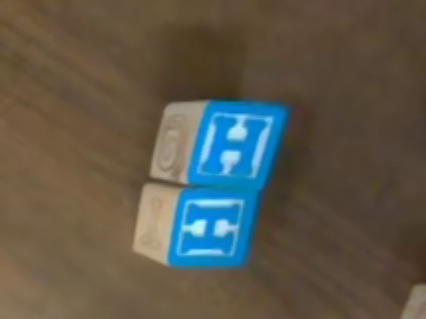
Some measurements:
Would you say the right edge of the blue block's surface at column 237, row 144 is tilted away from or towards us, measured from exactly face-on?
Away
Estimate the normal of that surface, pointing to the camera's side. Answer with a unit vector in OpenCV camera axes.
[0.48, 0.08, -0.88]
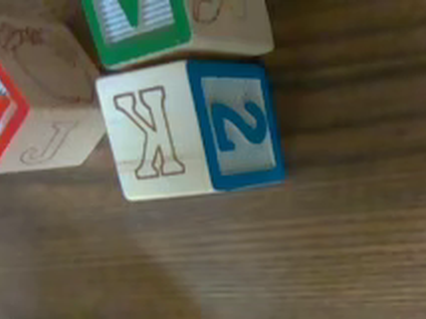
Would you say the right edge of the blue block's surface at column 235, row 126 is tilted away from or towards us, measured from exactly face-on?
Away
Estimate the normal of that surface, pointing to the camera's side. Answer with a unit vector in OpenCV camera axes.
[0.63, -0.09, -0.77]
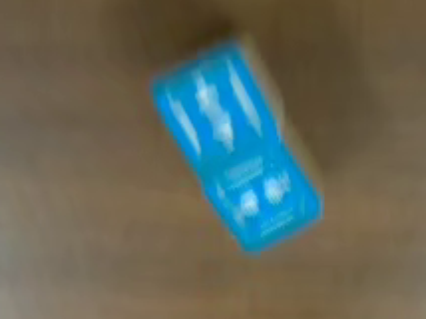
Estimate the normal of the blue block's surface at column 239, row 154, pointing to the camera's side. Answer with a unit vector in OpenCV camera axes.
[-0.10, 0.31, -0.95]
